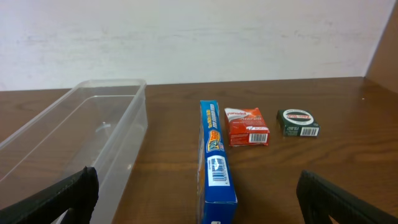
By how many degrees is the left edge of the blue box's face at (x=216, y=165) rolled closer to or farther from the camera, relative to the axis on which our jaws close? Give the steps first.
Normal (right, down, forward): [-0.04, -0.85, -0.53]
Line between the fingertips: [1.00, 0.01, 0.00]
Result: Farther by 3°.
